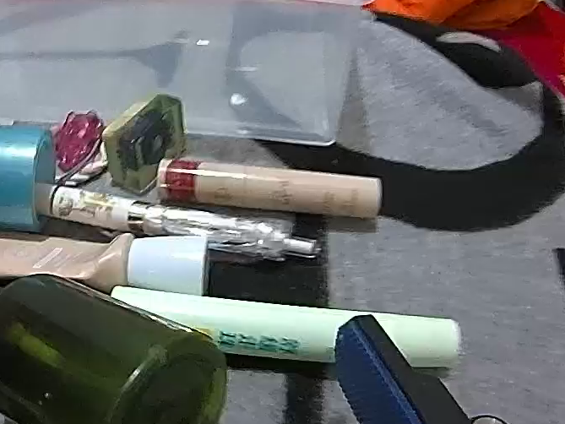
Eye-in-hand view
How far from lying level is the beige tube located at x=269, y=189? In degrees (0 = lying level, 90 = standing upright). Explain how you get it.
Ends: right x=382, y=199; left x=154, y=180
Axis, left to right (right, down, forward): (0.99, 0.09, 0.07)
Up: (0.12, -0.70, -0.70)
Result: 0°

